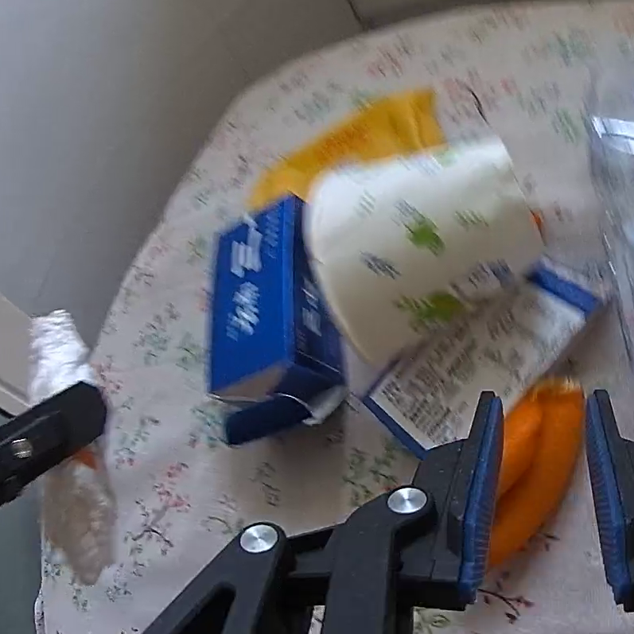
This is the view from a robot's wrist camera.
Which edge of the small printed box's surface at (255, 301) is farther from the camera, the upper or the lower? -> the upper edge
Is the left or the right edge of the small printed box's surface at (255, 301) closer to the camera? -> the right edge
